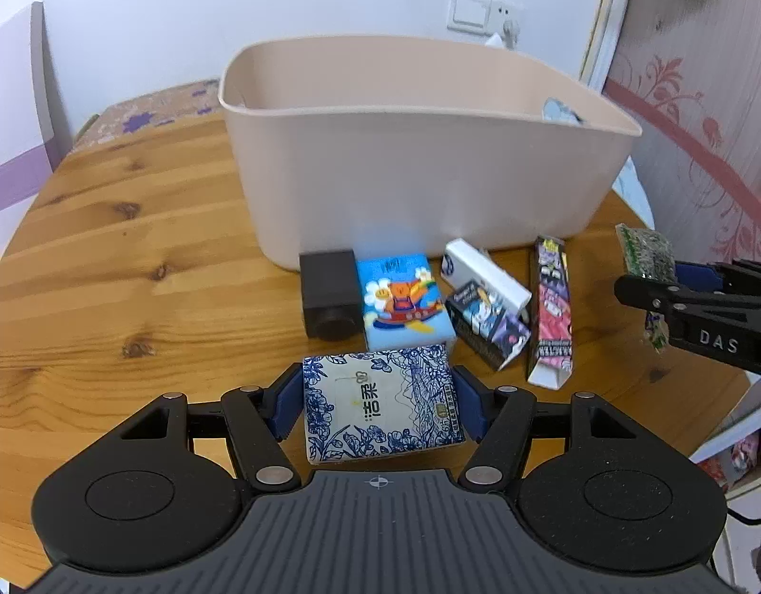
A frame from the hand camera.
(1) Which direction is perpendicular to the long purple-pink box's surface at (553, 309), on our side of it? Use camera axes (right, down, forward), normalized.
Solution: [0.09, -0.61, -0.79]
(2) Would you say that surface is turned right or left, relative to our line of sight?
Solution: Right
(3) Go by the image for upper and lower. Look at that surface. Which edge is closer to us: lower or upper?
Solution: Lower
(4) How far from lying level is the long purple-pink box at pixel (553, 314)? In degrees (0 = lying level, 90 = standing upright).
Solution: 1°
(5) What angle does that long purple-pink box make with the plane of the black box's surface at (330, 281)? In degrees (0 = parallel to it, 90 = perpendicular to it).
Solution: 1°
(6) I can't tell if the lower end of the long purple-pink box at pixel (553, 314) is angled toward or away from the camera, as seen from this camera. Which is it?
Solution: Toward
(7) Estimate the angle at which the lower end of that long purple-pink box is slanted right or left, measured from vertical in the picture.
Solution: 1° right
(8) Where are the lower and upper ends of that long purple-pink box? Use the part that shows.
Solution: (552, 389) and (549, 238)
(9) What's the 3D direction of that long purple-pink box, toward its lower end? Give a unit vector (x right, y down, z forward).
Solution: [-0.28, 0.76, -0.59]
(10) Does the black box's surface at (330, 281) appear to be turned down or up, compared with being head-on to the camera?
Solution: Up
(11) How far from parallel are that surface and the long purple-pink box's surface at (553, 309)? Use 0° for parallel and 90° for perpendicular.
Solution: 0°
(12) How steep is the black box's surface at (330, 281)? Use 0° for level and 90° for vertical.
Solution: 0°
